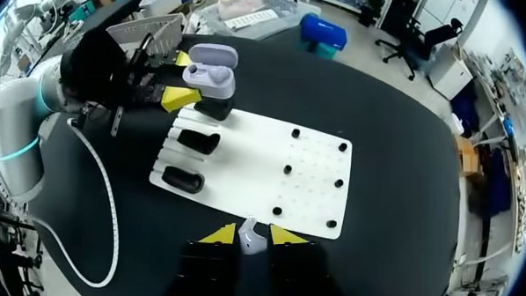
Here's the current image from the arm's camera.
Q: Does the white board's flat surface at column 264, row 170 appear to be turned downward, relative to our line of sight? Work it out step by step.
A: Normal (right, down, forward): [0.04, -0.41, -0.91]
Result: no
